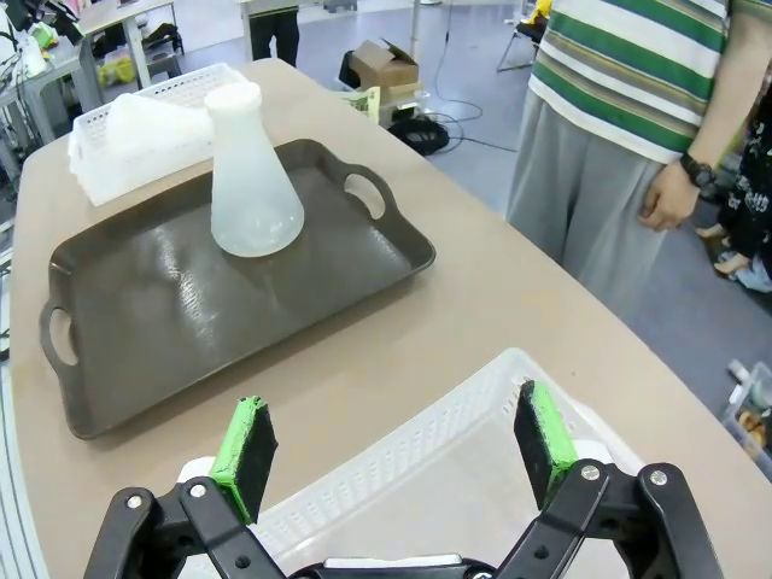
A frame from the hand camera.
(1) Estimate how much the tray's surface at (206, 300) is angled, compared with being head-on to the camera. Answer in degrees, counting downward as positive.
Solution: -41
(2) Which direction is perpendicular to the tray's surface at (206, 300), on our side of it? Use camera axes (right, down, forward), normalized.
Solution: (0.02, -0.65, -0.76)
